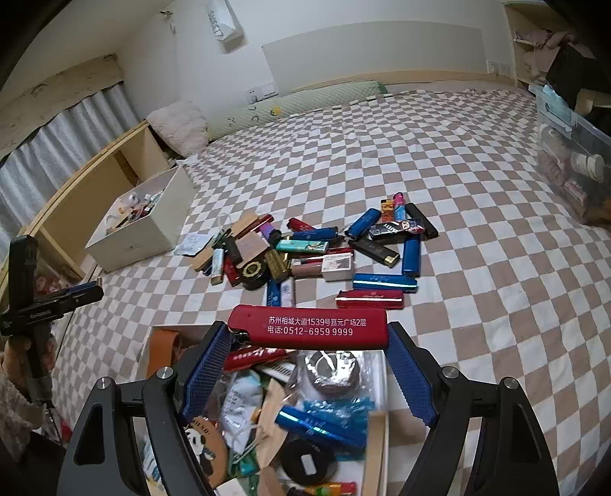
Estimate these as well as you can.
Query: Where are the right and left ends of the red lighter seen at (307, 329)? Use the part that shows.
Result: (388, 329) and (227, 324)
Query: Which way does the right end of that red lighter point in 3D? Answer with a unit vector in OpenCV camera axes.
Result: (1.00, 0.02, -0.04)
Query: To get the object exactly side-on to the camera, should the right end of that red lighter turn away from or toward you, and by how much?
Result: Turn it away from me by 2 degrees
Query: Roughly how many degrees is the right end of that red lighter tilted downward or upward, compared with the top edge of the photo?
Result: Down by 2 degrees
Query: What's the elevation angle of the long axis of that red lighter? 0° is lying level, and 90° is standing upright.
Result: 16 degrees
